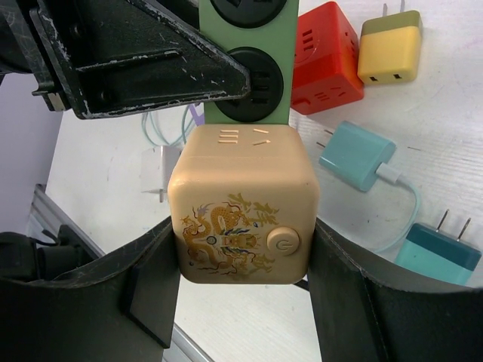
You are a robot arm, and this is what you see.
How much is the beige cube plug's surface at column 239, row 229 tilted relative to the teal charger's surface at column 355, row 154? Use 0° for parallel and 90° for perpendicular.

49°

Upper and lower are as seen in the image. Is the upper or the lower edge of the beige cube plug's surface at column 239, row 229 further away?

The lower edge

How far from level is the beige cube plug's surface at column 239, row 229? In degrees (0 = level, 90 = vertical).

48°

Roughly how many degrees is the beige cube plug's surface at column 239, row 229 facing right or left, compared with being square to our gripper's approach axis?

1° left

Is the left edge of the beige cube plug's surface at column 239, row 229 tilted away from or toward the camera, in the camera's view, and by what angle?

3° away from the camera

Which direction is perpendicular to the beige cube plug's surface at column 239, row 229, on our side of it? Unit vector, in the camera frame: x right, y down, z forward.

x=-0.03, y=0.45, z=-0.89

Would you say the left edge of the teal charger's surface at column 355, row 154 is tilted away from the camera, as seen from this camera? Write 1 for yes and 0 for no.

1

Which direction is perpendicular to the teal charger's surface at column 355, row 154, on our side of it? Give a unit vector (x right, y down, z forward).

x=-0.62, y=-0.11, z=-0.77

